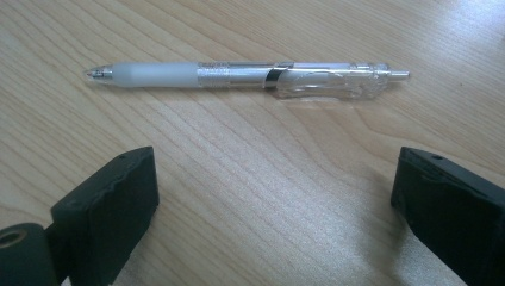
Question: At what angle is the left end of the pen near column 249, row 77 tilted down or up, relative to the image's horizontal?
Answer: up by 2 degrees

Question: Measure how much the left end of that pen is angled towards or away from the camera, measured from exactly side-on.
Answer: away by 1 degree

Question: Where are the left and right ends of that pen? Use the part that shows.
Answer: column 86, row 72 and column 408, row 82

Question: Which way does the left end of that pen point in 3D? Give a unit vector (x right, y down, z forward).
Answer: (-1.00, -0.03, 0.00)

